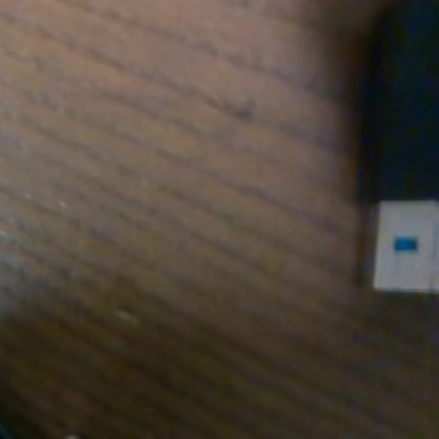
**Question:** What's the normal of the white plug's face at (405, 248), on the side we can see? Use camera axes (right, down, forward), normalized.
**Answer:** x=0.22, y=-0.09, z=-0.97

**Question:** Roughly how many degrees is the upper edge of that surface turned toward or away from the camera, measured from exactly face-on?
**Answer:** 2° away

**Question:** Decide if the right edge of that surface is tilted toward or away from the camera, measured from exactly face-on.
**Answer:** away

